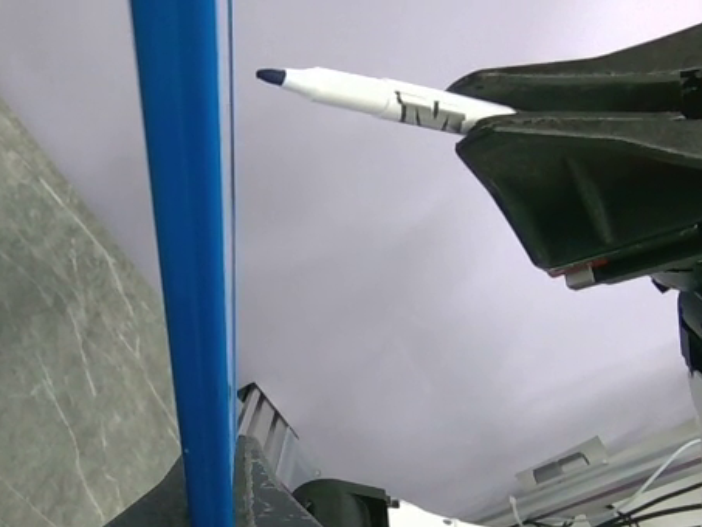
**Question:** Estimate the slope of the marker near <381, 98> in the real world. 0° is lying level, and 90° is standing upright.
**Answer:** 34°

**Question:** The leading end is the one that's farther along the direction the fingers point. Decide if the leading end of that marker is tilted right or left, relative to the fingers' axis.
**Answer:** Right

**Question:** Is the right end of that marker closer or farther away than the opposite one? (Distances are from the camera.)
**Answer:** Farther away

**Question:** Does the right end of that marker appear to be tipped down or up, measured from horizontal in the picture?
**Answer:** Down

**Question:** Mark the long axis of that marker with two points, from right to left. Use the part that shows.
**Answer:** <510, 126> and <256, 71>

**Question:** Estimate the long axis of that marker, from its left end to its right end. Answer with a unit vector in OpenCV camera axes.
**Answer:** x=0.84, y=0.07, z=0.54

